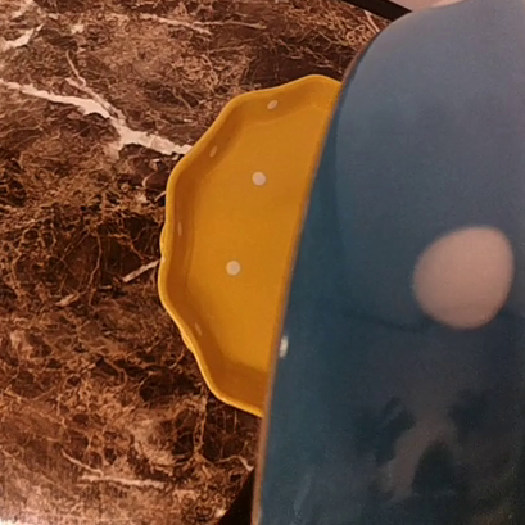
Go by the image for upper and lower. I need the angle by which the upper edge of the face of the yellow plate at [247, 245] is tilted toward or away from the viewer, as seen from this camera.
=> 7° away from the viewer
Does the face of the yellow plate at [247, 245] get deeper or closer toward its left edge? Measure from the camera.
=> Closer
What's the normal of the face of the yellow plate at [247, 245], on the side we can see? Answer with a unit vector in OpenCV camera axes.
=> x=0.31, y=-0.08, z=-0.95
